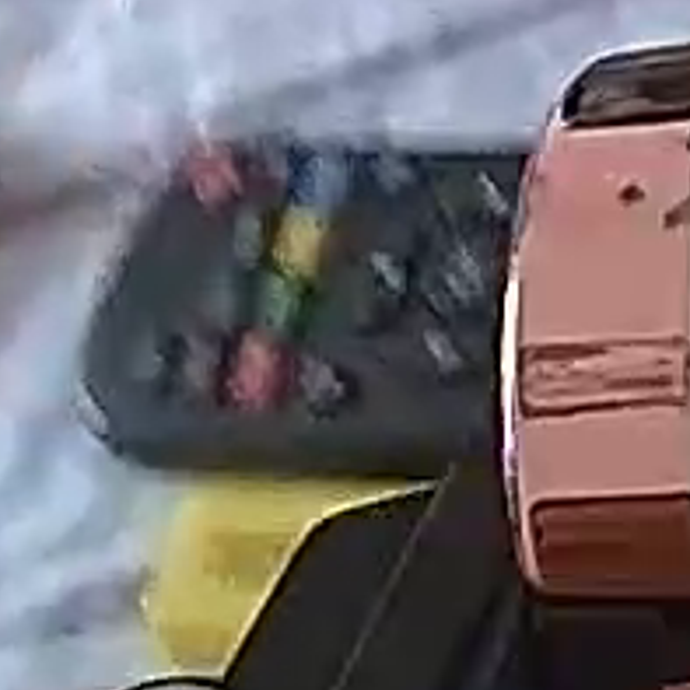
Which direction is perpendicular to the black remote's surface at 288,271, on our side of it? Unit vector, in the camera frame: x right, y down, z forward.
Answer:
(-0.47, -0.55, -0.69)
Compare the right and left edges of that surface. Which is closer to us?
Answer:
right
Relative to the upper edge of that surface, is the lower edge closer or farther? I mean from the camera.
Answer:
closer
